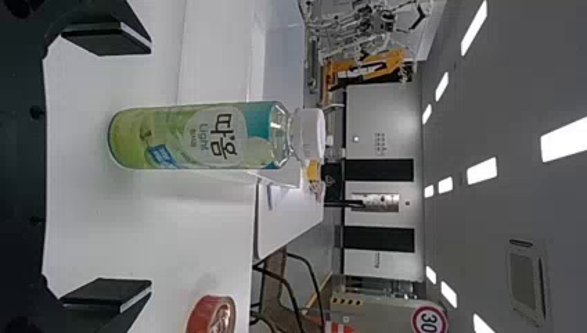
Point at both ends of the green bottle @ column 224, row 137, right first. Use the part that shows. column 324, row 131 and column 108, row 144
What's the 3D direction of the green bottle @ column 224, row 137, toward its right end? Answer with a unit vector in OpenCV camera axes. x=0.98, y=-0.04, z=-0.19
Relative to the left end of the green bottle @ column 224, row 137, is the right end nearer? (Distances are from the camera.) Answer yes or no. Yes
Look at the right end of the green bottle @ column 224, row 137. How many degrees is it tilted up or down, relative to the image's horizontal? Up by 3 degrees
